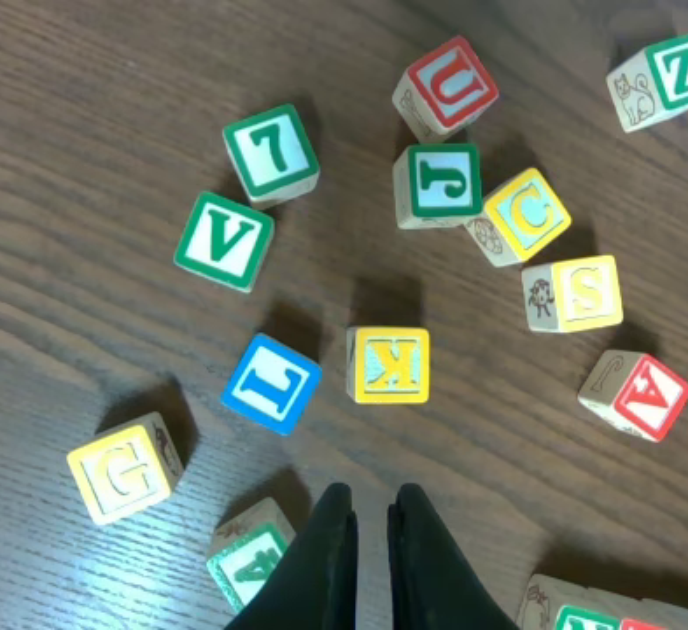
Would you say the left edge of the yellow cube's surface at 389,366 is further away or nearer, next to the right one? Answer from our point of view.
nearer
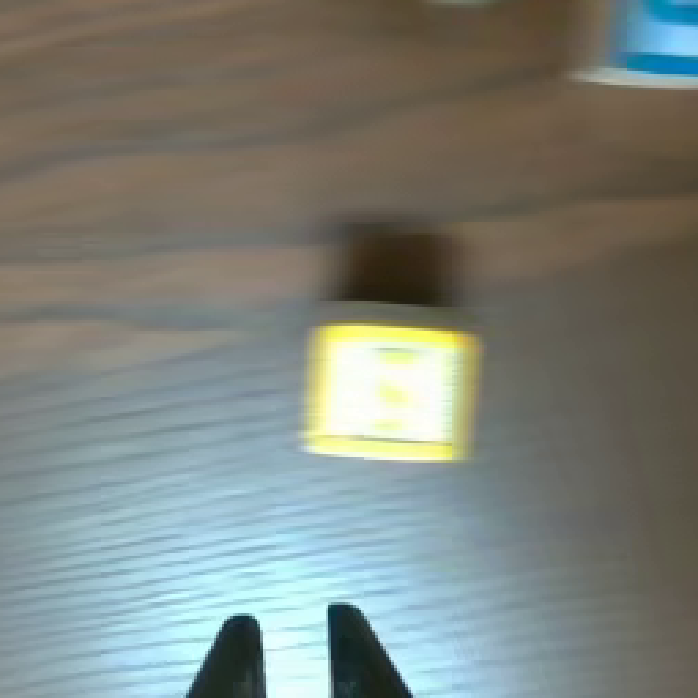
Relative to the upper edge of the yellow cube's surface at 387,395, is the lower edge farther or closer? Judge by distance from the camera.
farther
